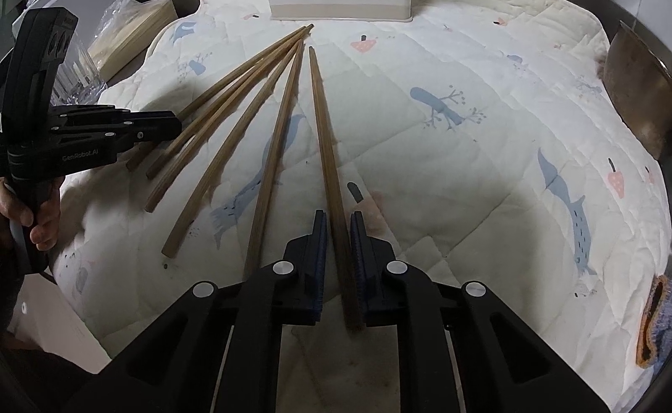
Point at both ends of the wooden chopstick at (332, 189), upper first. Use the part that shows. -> (311, 46) and (355, 330)
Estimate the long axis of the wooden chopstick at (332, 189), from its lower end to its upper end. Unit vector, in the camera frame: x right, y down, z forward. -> (-0.14, -0.88, 0.46)
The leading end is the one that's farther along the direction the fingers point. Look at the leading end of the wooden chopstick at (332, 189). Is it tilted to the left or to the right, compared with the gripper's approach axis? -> Left
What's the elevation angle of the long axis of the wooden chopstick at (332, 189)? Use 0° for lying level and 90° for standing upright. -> 0 degrees
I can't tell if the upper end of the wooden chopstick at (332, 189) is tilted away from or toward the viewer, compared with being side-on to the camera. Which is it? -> Away
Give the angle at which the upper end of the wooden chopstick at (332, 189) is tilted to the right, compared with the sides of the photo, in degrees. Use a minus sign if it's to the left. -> -9
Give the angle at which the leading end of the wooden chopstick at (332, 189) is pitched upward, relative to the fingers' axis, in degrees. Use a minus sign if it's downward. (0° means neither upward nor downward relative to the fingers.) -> 36
